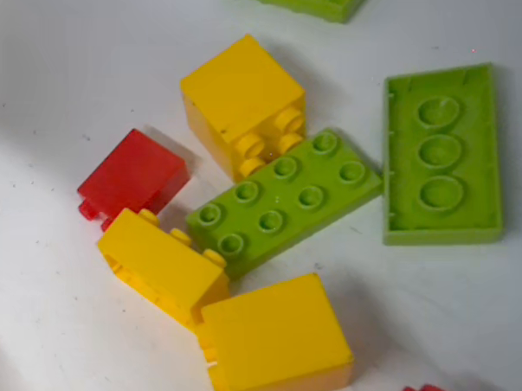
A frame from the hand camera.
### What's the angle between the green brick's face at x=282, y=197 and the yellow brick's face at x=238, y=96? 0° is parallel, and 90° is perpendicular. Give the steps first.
Normal (right, down, forward): x=-0.06, y=-0.49, z=-0.87
Other normal: x=-0.07, y=-0.48, z=-0.88
Result: 0°

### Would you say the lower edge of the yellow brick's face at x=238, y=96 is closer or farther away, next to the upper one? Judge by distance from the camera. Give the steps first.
Normal (right, down, forward): x=-0.07, y=-0.48, z=-0.88
Result: closer

